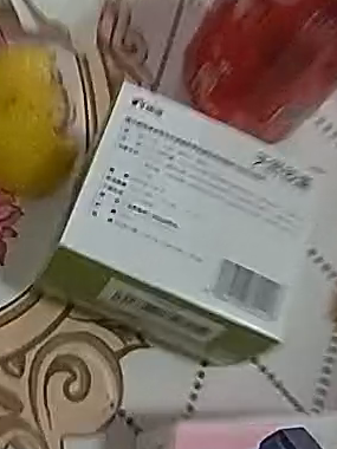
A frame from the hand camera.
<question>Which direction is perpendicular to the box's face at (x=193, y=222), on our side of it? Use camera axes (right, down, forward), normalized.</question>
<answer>(0.31, -0.33, -0.89)</answer>
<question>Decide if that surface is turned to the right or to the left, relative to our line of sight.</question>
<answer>Right</answer>
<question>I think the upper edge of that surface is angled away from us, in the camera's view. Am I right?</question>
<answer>Yes</answer>
